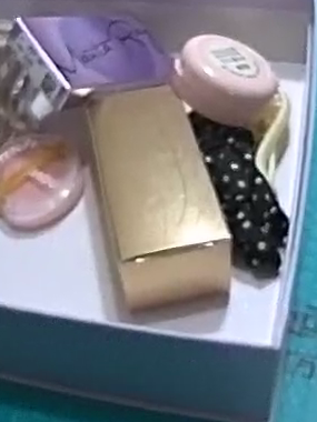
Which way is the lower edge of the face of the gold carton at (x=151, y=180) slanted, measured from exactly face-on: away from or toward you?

toward

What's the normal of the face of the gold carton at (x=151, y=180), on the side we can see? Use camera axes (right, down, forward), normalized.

(-0.11, -0.64, -0.76)

